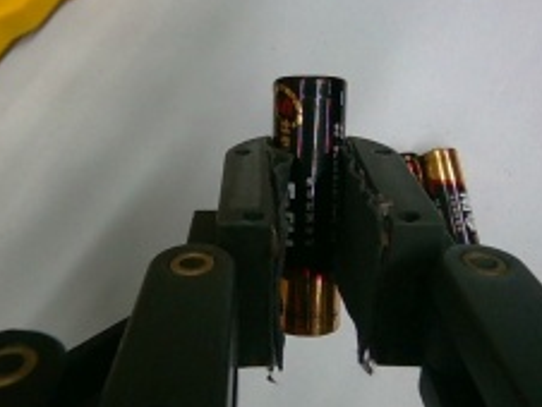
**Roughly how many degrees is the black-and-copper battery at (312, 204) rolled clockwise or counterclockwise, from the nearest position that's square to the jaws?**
1° clockwise

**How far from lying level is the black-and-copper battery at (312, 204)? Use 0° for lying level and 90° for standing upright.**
23°

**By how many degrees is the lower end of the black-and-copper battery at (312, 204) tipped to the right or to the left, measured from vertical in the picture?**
2° to the left

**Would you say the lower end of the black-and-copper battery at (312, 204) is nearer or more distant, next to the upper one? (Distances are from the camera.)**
more distant

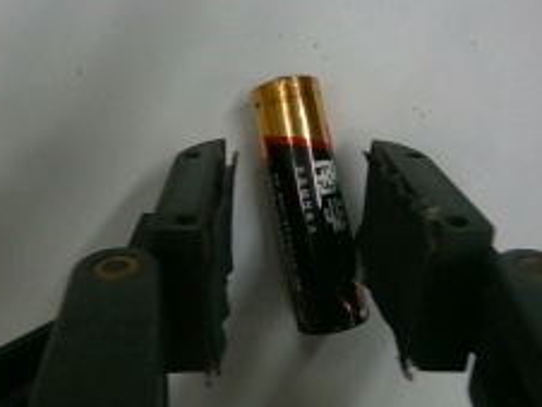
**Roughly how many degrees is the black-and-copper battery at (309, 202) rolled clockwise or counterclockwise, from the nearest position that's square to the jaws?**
11° counterclockwise

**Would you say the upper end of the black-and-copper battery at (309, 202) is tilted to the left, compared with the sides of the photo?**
yes

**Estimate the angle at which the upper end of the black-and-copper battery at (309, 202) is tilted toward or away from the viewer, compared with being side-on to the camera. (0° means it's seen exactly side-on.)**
1° away from the viewer

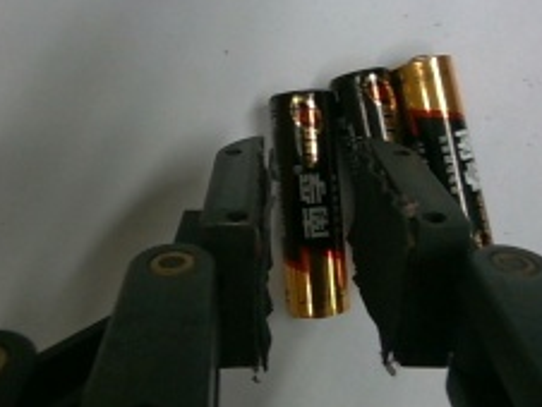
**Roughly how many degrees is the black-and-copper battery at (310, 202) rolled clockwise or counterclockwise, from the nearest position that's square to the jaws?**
6° counterclockwise

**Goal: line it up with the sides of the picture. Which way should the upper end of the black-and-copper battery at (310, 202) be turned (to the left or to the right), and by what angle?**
turn it 6° to the right

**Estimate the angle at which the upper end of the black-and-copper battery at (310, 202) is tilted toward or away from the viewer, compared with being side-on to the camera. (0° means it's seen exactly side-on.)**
4° toward the viewer

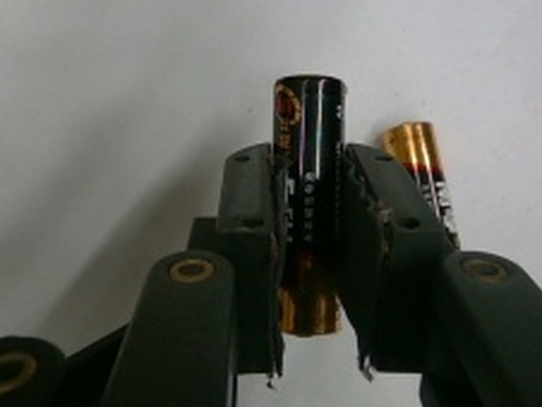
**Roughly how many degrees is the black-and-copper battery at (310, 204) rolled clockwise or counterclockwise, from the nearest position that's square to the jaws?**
0°

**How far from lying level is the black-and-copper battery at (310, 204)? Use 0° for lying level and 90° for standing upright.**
13°

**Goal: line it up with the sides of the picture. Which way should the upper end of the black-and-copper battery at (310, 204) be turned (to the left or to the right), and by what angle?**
turn it 1° to the left

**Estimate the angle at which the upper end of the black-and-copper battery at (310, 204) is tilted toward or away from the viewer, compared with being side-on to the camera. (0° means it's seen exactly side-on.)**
3° toward the viewer

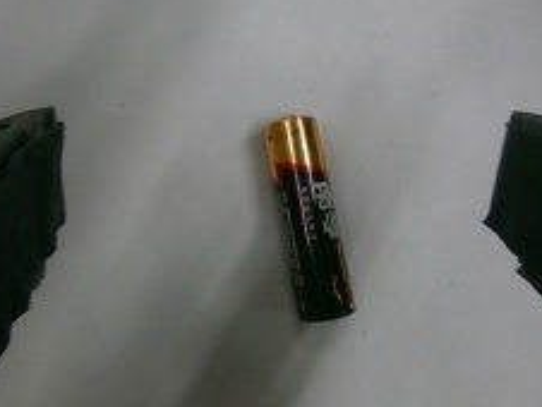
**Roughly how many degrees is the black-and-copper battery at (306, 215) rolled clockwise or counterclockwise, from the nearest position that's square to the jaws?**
13° counterclockwise

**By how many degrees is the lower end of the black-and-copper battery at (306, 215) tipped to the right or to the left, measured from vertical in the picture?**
12° to the right

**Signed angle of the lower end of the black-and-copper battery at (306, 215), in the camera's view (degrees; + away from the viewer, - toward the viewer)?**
0

